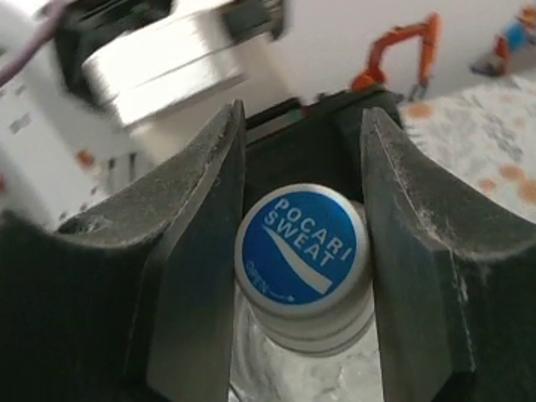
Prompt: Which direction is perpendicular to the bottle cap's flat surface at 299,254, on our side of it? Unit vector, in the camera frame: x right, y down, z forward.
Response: (-0.18, -0.42, -0.89)

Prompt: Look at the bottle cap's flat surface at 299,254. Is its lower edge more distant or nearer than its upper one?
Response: Nearer

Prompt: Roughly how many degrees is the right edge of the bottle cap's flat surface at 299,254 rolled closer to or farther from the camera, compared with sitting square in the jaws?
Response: 7 deg closer

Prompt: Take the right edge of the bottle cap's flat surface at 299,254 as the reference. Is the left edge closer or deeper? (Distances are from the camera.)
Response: Deeper

